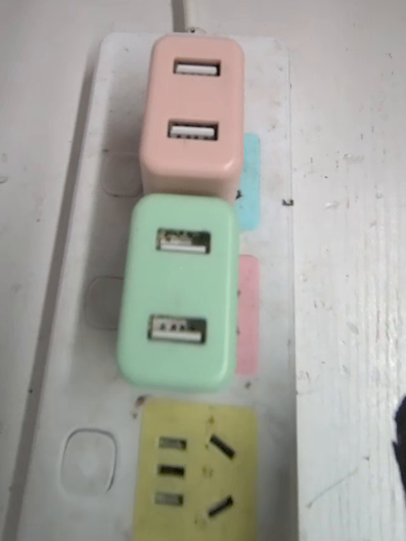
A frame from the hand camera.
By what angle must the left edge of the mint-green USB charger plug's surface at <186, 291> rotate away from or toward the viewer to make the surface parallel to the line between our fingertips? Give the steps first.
Normal (right, down, forward): [0.00, -0.16, -0.99]
Line between the fingertips: [1.00, -0.01, 0.05]
Result: Turn it 3 deg toward the viewer
